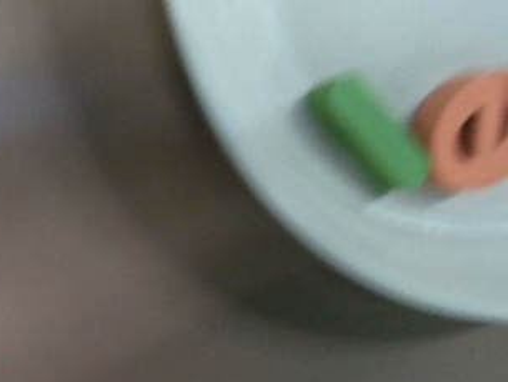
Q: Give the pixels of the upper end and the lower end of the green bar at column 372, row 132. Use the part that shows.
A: column 324, row 79 and column 419, row 186
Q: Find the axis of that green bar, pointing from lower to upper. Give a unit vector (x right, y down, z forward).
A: (-0.65, -0.69, -0.30)
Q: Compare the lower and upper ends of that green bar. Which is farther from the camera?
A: the lower end
